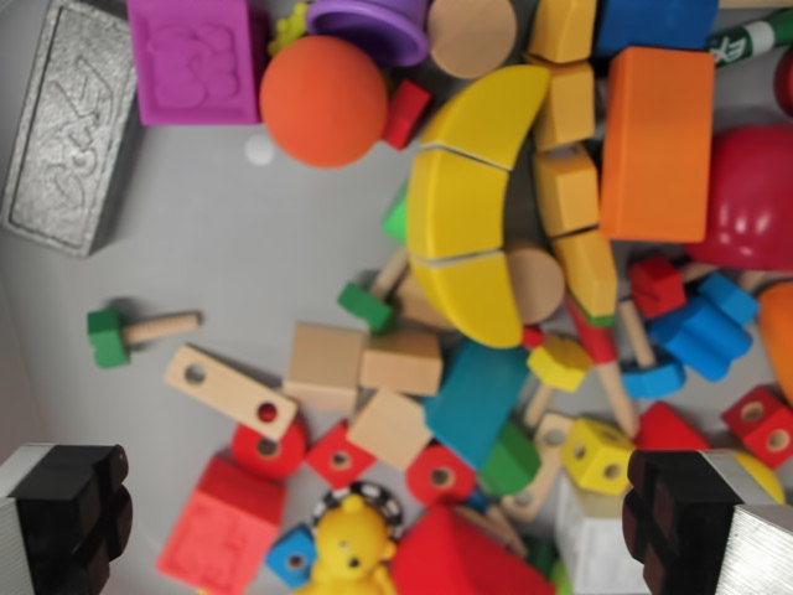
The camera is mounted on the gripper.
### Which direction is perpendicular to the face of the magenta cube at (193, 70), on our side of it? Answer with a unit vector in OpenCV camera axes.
x=0.04, y=0.28, z=-0.96

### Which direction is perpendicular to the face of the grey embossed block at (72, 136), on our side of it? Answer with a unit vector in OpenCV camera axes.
x=-0.02, y=0.33, z=-0.94

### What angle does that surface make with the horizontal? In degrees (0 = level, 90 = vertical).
2°

